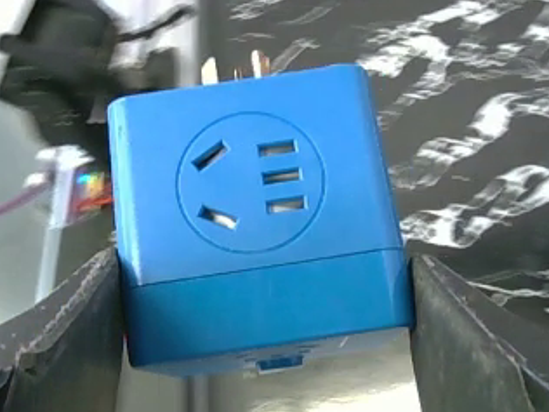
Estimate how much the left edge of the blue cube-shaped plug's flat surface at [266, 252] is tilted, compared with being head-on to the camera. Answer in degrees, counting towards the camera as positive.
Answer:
-2
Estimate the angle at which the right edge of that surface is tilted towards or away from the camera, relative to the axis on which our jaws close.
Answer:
towards the camera by 1°
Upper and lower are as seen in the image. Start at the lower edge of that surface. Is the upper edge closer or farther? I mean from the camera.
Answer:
farther
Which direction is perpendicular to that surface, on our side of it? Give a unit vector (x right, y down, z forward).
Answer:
x=-0.02, y=-0.28, z=-0.96
